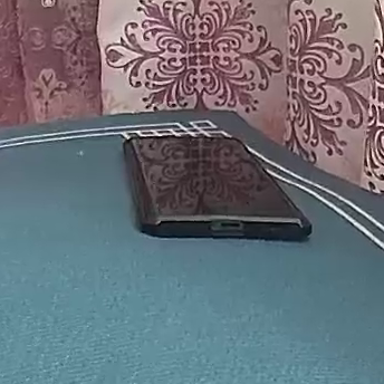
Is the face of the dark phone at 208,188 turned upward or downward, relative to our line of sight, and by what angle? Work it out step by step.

Normal (right, down, forward): (0.02, -0.95, -0.31)
Result: Upward by 72 degrees

